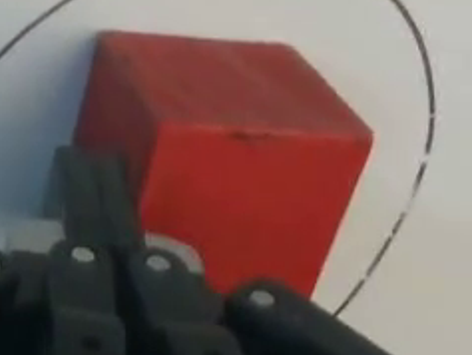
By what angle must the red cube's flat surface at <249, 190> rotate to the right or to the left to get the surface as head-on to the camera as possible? Turn it 24° left.
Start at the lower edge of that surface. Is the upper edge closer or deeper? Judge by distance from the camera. Closer.
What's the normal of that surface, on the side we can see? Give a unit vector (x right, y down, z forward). (0.35, 0.46, -0.82)
